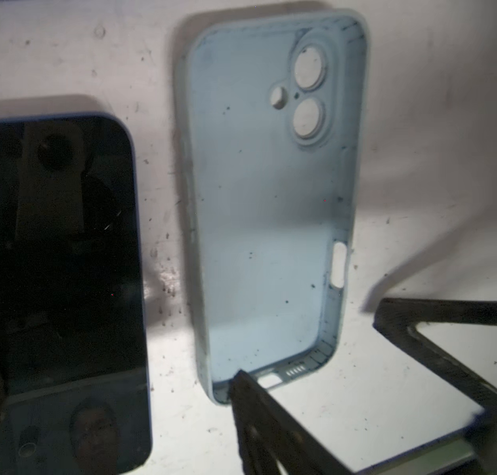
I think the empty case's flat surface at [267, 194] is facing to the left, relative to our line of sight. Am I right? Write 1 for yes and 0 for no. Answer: 0
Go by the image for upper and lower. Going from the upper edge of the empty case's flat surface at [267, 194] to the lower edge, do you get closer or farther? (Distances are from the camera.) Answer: farther
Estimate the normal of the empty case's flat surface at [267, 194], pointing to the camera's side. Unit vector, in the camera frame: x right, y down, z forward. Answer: [0.63, 0.25, -0.73]
